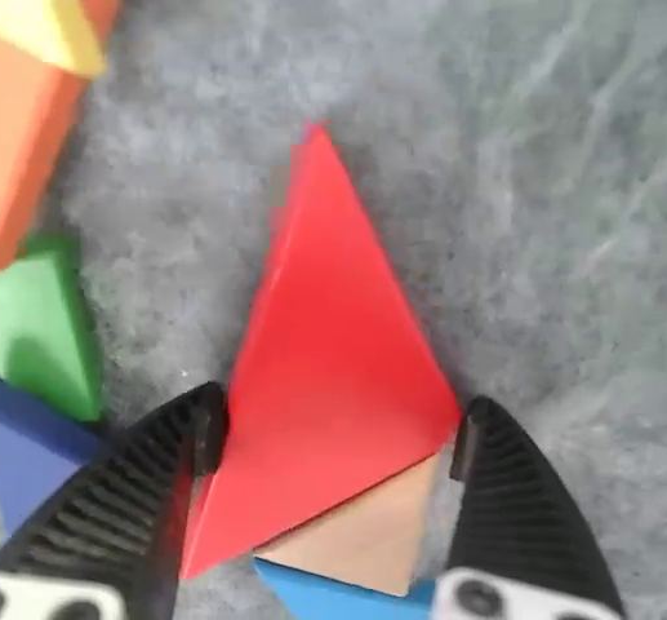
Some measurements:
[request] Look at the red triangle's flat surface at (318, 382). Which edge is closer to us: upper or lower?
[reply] Upper.
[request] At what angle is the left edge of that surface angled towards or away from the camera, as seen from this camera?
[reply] Towards by 6°.
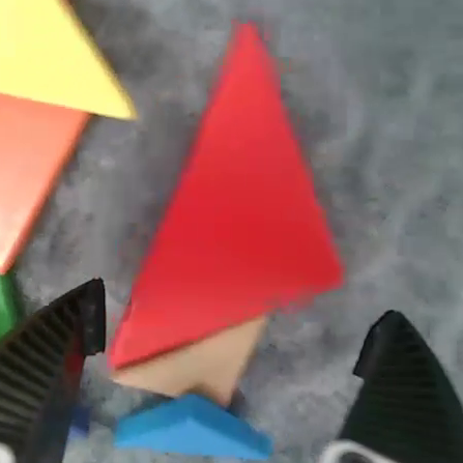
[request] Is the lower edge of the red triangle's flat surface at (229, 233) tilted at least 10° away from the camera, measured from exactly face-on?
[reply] Yep.
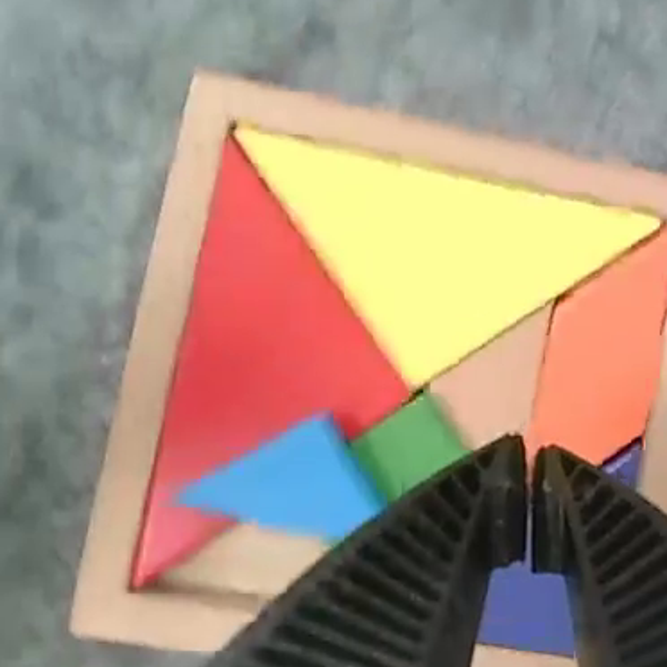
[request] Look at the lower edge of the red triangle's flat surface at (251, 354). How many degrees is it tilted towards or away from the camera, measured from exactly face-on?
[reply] Towards by 1°.
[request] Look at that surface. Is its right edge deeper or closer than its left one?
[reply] Closer.
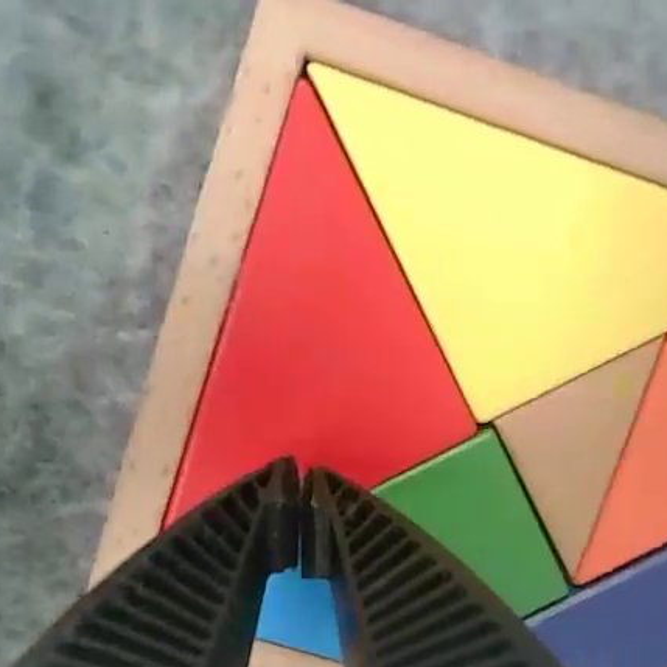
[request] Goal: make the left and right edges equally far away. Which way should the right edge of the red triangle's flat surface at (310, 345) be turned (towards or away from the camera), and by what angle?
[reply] Turn it away from the camera by 3°.
